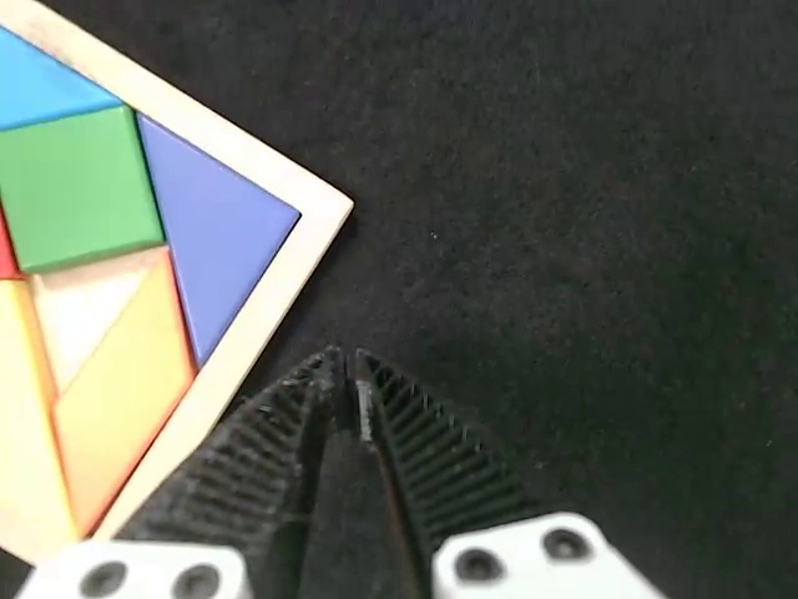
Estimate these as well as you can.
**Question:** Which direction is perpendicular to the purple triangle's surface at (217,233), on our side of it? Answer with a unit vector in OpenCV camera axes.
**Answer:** [0.07, 0.00, -1.00]

